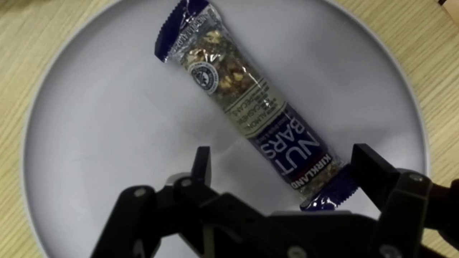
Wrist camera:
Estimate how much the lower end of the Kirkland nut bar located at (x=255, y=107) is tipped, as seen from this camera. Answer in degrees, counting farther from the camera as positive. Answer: 7
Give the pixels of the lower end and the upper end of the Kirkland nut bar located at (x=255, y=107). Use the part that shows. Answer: (x=341, y=202) and (x=170, y=12)
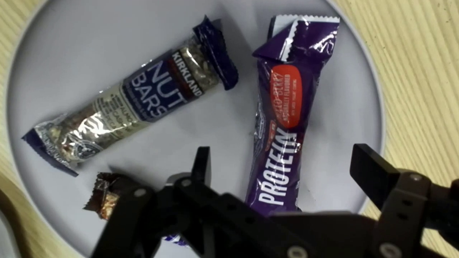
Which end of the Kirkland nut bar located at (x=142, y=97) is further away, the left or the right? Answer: The left end.
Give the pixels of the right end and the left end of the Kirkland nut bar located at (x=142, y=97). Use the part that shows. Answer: (x=229, y=47) and (x=38, y=157)
